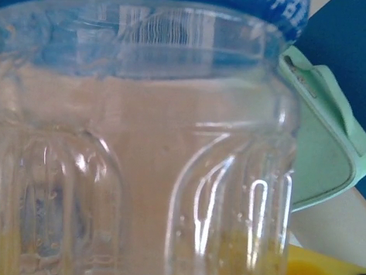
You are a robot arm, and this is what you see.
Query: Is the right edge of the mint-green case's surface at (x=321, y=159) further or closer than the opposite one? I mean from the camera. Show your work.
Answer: Normal (right, down, forward): x=-0.67, y=0.25, z=-0.70
Result: closer
